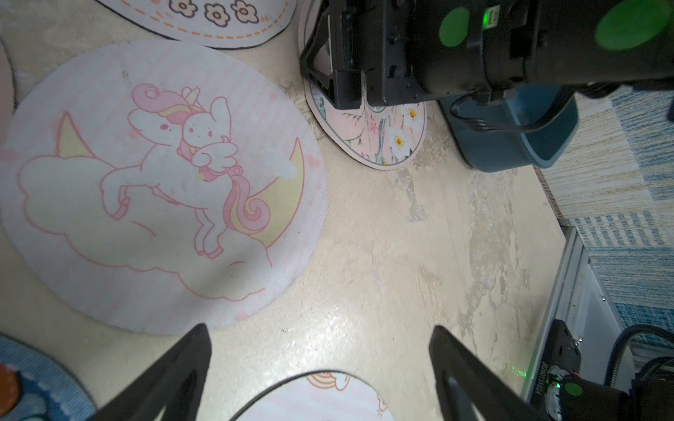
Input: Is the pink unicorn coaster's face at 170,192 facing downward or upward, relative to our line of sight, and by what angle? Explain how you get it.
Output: Normal (right, down, forward): [0.52, -0.16, -0.84]
Result: 13 degrees up
